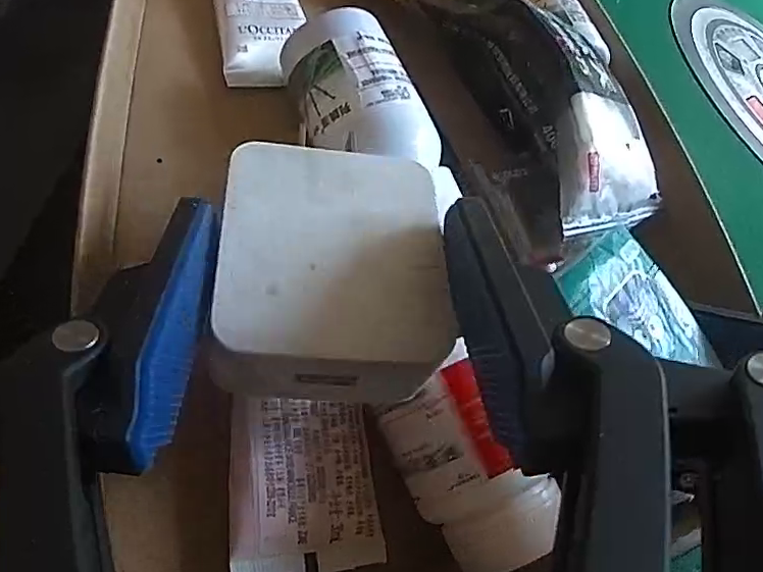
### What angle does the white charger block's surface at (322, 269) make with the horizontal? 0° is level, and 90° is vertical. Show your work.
Normal (right, down, forward): (0.18, -0.34, -0.92)
Up: (0.38, -0.43, -0.82)
Result: 14 degrees.

